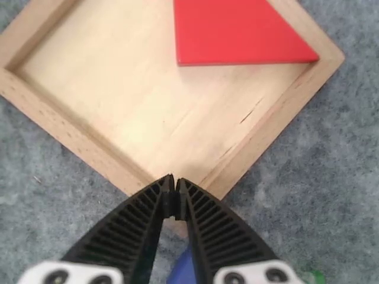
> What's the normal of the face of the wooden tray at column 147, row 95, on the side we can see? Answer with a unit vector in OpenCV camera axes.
(0.10, 0.11, -0.99)
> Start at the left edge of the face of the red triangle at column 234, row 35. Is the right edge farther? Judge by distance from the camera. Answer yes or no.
yes
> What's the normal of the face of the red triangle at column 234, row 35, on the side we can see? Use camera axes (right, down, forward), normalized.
(0.09, 0.10, -0.99)
